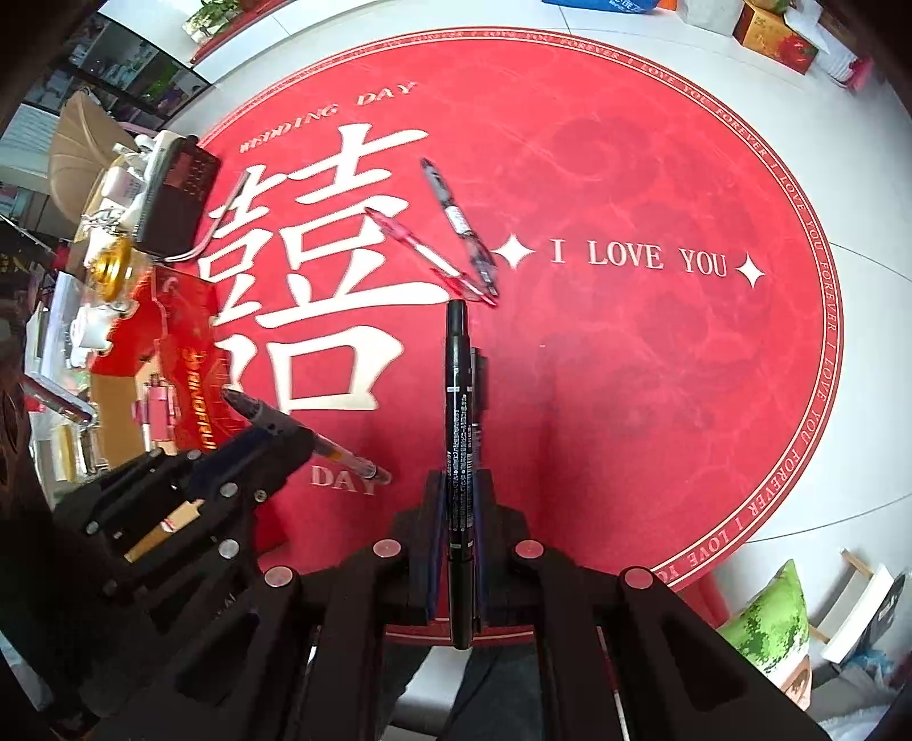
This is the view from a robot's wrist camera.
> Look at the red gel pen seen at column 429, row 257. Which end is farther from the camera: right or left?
the left end
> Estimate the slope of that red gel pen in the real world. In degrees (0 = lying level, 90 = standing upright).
0 degrees
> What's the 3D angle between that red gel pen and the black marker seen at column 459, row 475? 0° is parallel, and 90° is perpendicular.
45 degrees
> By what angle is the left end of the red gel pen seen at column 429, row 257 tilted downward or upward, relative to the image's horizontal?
40 degrees upward
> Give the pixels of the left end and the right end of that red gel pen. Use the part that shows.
column 365, row 206 and column 491, row 311
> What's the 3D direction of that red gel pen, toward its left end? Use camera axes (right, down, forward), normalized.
[-0.69, -0.69, 0.22]
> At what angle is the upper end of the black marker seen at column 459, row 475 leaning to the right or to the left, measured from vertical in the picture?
1 degree to the left
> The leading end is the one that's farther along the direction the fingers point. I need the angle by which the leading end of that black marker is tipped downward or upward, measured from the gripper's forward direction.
74 degrees upward
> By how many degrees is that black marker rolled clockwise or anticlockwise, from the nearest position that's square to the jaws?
1 degree anticlockwise
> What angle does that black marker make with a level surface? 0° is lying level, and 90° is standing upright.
0 degrees
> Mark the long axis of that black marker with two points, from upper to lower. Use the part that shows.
column 457, row 299 and column 462, row 649
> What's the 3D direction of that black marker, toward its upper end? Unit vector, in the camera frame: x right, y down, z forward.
[-0.01, -1.00, 0.07]
